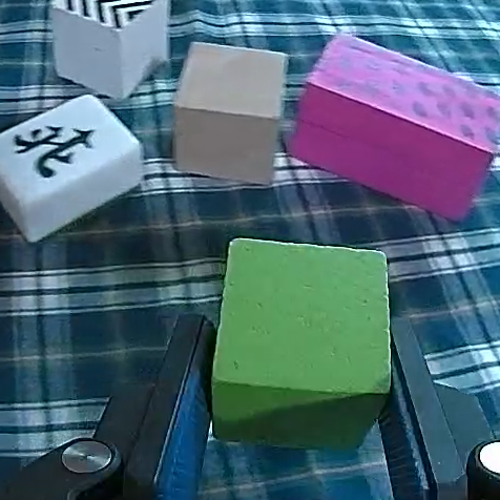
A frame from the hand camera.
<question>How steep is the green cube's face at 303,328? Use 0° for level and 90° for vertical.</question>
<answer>4 deg</answer>
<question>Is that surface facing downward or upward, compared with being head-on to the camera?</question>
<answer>upward</answer>
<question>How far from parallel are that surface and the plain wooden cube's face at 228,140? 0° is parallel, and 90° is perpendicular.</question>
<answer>90 deg</answer>
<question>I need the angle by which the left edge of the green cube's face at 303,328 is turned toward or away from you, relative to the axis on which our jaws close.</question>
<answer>toward me by 4 deg</answer>
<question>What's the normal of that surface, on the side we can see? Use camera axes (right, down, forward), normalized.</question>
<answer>x=0.03, y=-0.58, z=-0.81</answer>
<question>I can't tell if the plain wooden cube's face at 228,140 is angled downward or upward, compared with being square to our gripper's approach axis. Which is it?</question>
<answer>downward</answer>
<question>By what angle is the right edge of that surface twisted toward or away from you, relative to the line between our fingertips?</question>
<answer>toward me by 3 deg</answer>
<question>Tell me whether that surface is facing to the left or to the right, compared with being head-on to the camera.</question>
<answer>to the left</answer>
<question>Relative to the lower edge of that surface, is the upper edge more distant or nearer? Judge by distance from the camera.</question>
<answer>nearer</answer>
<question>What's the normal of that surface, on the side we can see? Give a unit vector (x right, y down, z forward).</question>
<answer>x=-0.09, y=0.81, z=-0.58</answer>
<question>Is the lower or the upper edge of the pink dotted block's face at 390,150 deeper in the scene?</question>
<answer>the lower edge</answer>
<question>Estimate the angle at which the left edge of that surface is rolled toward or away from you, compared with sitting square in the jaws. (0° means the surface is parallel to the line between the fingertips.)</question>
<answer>away from me by 20 deg</answer>
